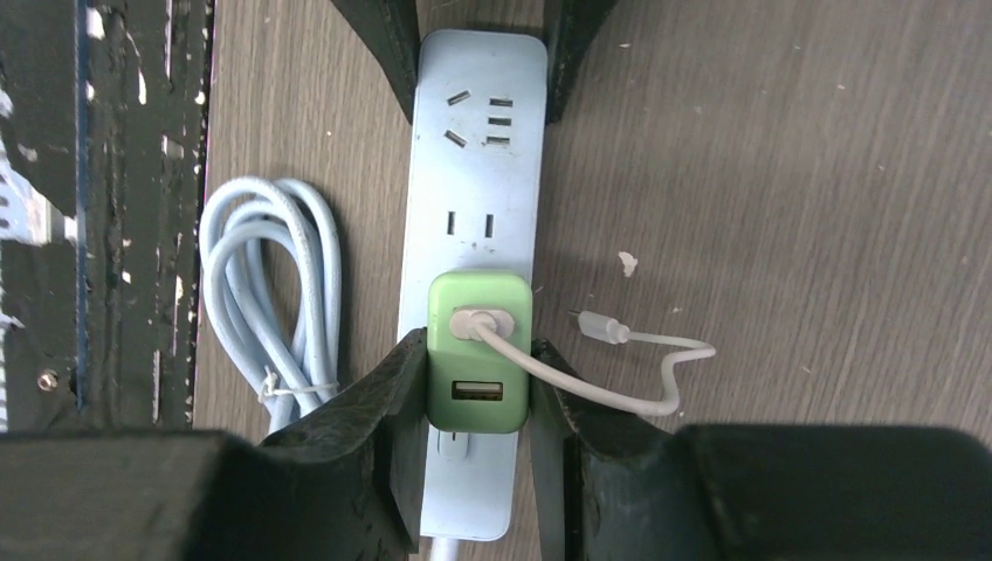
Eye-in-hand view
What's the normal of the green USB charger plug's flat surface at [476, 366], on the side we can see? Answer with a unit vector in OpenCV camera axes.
(-0.03, 0.09, -1.00)

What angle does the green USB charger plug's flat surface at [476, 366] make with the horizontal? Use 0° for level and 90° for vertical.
9 degrees

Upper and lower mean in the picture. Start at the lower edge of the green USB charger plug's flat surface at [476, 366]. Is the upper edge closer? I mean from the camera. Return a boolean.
True

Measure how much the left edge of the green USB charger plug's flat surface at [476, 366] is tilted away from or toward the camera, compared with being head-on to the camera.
4 degrees away

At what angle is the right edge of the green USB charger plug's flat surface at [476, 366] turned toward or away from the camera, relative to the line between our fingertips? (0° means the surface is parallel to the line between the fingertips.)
2 degrees toward

